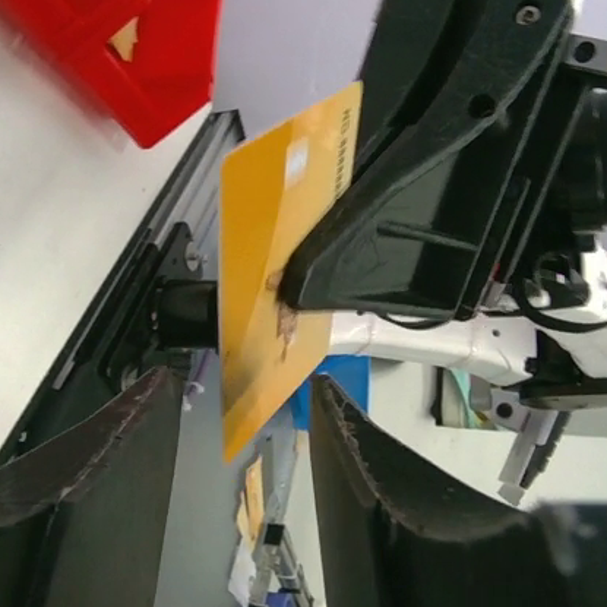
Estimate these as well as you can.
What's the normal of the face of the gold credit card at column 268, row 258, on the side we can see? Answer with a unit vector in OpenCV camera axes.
(0.84, 0.35, -0.41)

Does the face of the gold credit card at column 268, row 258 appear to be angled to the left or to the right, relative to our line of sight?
to the right

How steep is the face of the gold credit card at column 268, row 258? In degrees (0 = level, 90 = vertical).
24°

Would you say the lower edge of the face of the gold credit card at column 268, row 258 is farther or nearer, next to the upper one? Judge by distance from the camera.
farther

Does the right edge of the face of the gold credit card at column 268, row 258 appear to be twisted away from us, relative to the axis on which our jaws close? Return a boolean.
true

